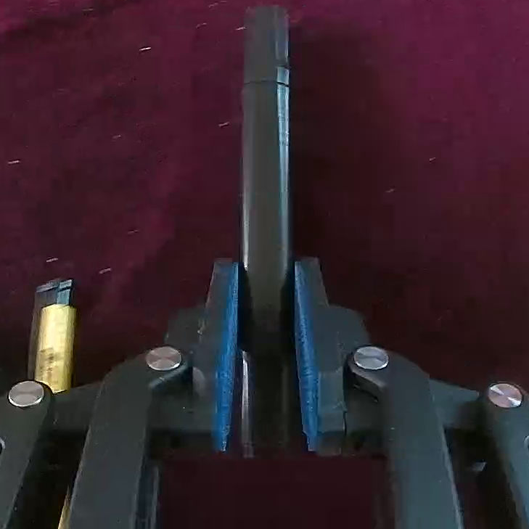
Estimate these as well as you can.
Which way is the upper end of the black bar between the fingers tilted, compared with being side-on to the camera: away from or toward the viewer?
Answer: away
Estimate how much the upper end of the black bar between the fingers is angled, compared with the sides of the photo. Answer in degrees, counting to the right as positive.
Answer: 0
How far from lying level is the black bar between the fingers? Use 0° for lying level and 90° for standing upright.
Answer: 0 deg
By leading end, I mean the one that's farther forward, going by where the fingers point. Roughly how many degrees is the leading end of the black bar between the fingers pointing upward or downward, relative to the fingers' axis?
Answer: 50 deg up
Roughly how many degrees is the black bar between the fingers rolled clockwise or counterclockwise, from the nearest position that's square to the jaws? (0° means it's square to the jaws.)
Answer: 0 deg
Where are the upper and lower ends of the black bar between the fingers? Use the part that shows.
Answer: (266, 7) and (267, 448)
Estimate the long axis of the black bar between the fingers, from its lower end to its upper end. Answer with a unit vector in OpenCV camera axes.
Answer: x=0.00, y=-0.98, z=0.20
